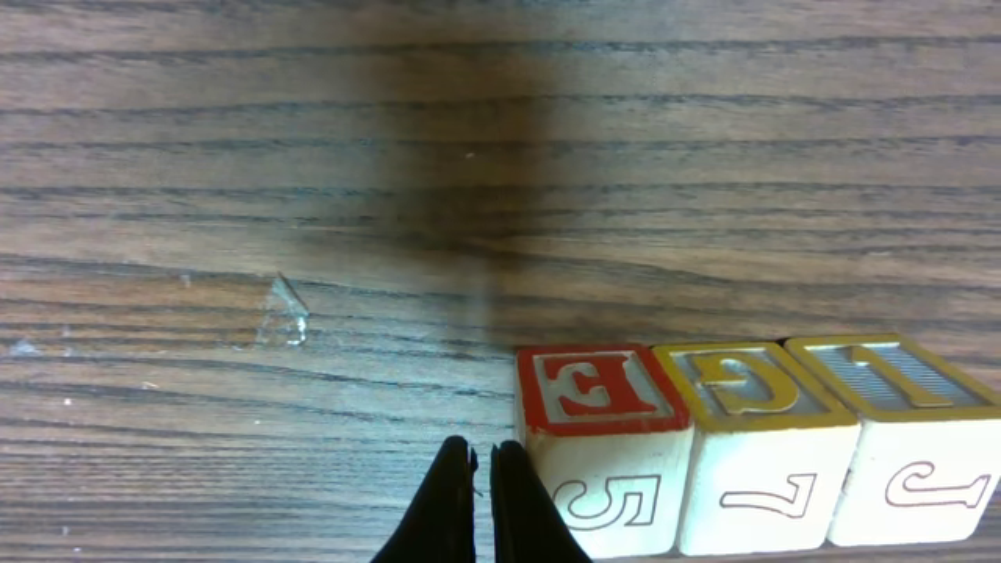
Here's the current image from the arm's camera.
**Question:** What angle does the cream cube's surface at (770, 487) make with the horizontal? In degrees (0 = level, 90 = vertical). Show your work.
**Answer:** Normal (right, down, forward): [0.07, 0.36, -0.93]
Up: [0.06, 0.39, -0.92]
Result: 2°

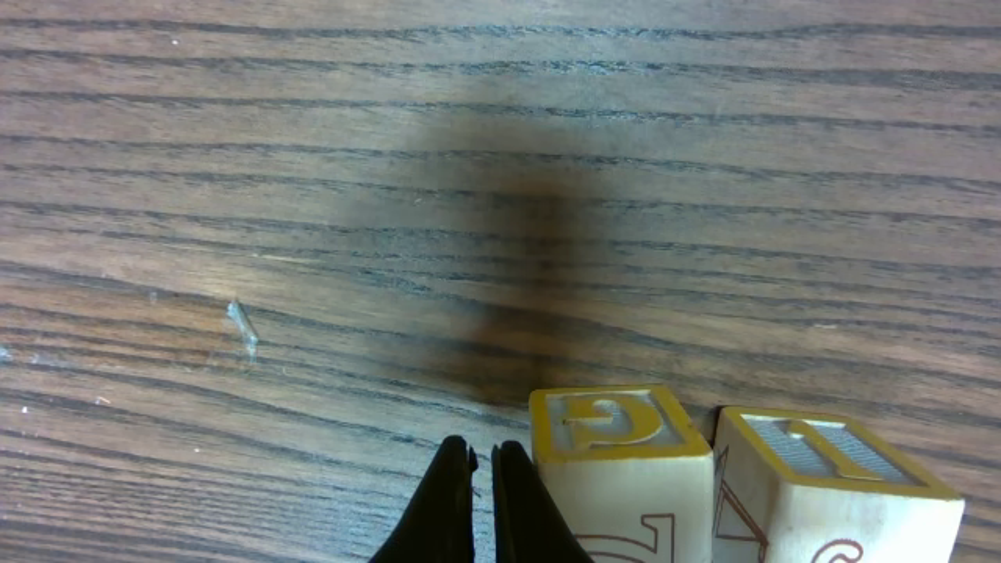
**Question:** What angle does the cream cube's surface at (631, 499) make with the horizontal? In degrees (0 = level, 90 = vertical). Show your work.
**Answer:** Normal (right, down, forward): [0.03, 0.08, -1.00]
Up: [-0.03, 0.19, -0.98]
Result: 7°

